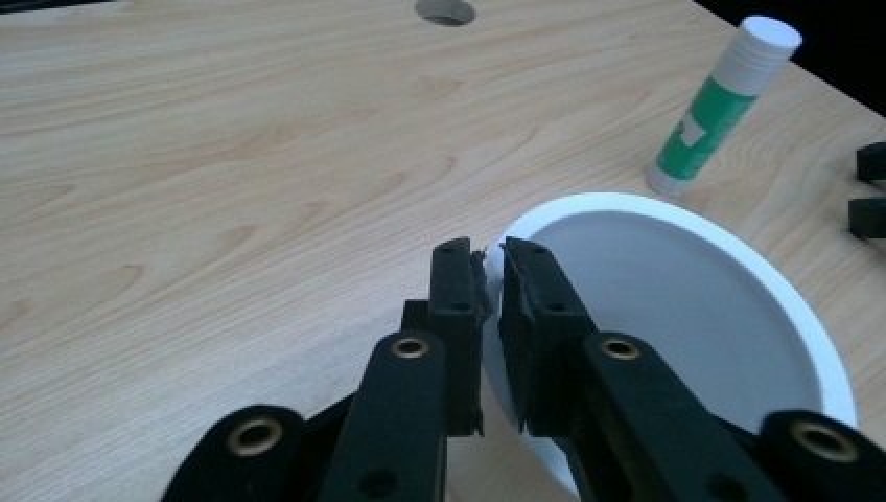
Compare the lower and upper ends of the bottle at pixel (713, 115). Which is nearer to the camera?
the upper end
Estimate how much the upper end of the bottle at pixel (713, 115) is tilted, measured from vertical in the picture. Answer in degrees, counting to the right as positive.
36
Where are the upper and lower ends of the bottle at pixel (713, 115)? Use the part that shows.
(781, 22) and (657, 191)
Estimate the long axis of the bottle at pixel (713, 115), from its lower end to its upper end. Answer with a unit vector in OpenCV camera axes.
(0.13, -0.58, -0.80)
